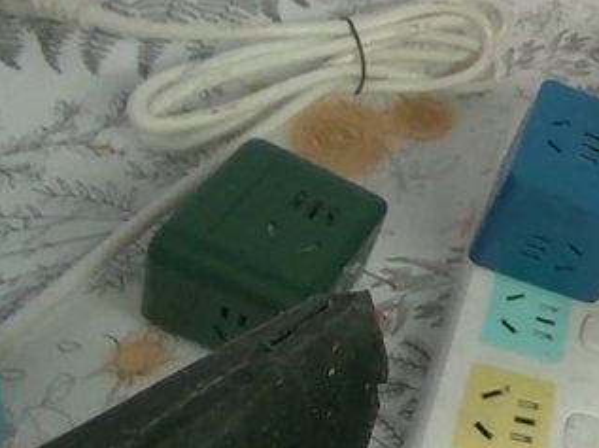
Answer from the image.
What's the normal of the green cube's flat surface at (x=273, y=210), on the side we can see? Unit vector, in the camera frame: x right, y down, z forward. [0.13, -0.52, -0.84]
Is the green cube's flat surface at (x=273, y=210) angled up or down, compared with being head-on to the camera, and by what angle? 33 deg up
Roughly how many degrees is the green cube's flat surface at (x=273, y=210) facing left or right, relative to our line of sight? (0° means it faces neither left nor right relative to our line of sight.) 7 deg right
